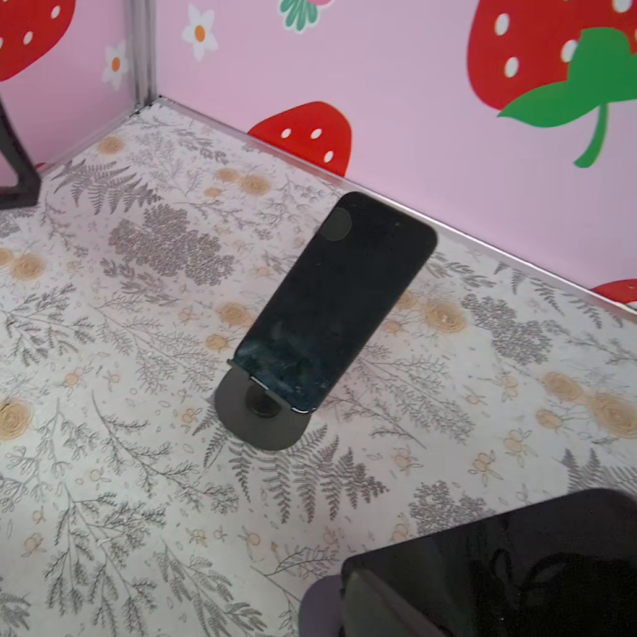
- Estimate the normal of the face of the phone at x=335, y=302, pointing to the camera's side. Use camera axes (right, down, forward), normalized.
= (0.01, -0.20, -0.98)
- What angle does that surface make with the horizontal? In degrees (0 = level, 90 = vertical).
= 32°.
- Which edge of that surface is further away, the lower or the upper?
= Upper.
